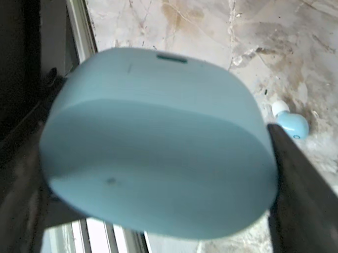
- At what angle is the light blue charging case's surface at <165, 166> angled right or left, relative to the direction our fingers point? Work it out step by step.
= Normal (right, down, forward): [-0.05, 0.68, -0.73]
Fingers: [-0.04, -0.80, 0.60]
Result: 5 deg left
